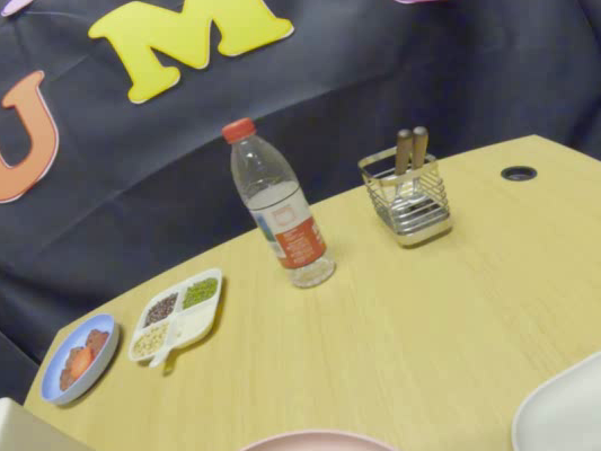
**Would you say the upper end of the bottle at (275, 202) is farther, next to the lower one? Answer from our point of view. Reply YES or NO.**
NO

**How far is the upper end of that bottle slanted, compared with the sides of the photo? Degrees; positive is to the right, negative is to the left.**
-28

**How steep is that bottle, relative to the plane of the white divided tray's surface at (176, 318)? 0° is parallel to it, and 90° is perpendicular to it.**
83 degrees.

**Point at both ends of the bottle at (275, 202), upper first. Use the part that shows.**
(233, 122) and (318, 283)

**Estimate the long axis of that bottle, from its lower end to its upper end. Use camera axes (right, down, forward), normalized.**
x=-0.39, y=-0.87, z=-0.30

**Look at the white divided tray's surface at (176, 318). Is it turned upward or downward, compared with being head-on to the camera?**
Up.

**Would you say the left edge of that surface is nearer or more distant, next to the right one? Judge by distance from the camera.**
More distant.

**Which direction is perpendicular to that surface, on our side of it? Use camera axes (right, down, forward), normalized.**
x=-0.41, y=-0.81, z=-0.42

